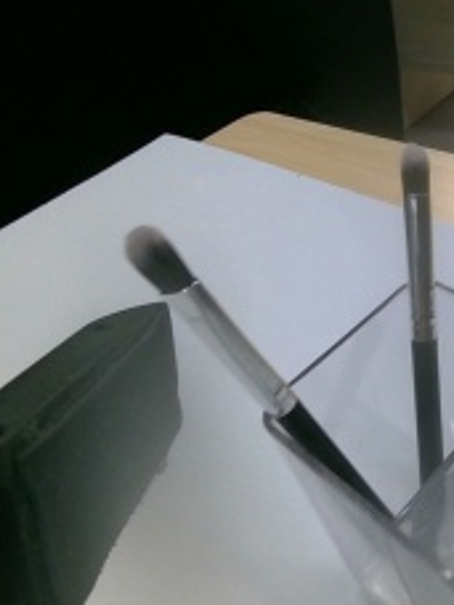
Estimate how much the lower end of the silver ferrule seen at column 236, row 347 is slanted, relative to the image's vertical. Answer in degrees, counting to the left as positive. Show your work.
Ends: lower column 289, row 411; upper column 182, row 283
Result: -40
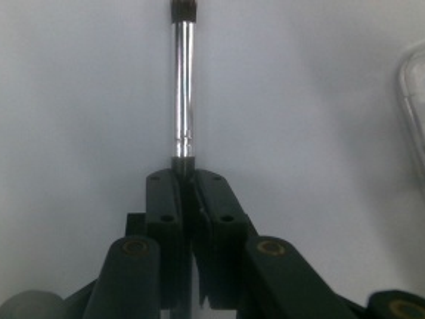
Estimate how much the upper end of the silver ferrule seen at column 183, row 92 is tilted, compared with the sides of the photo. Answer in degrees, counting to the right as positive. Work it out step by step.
Ends: upper column 183, row 21; lower column 184, row 157
Result: 0
